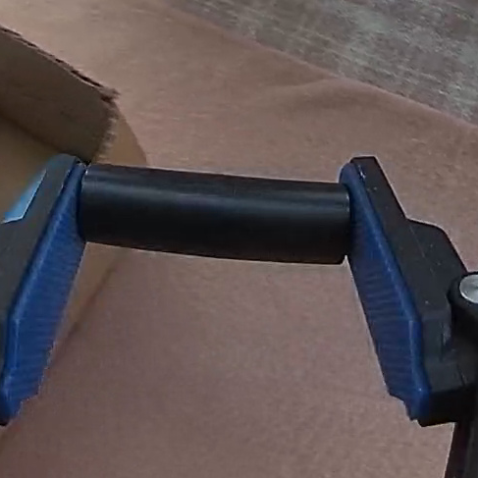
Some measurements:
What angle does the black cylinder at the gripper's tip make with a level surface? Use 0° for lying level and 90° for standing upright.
4 deg
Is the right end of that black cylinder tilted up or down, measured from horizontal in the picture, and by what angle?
5 deg down
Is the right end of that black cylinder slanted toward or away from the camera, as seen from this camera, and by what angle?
2 deg toward the camera
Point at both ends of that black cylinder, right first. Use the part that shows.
(351, 226) and (78, 202)
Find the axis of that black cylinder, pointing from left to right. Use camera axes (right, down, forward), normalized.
[1.00, 0.08, 0.01]
